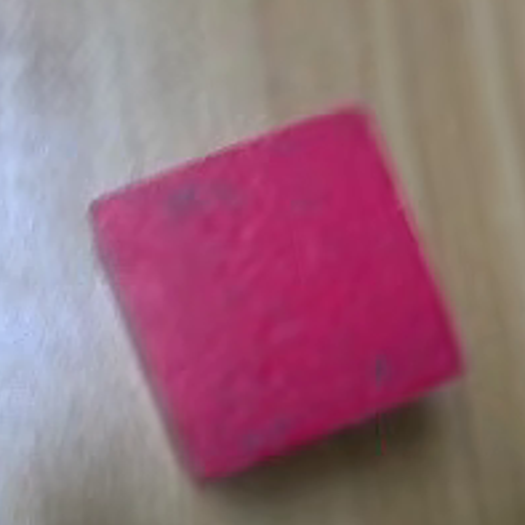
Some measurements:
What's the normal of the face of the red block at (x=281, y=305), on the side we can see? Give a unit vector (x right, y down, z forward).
(0.11, -0.23, -0.97)
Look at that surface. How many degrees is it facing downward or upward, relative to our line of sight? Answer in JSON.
{"direction": "up", "degrees": 11}
